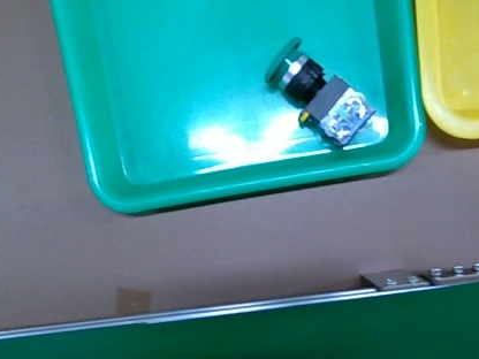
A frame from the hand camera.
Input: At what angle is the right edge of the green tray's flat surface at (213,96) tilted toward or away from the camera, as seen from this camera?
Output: 10 degrees toward
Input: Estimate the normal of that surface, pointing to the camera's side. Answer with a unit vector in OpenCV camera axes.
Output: (-0.11, -0.07, -0.99)
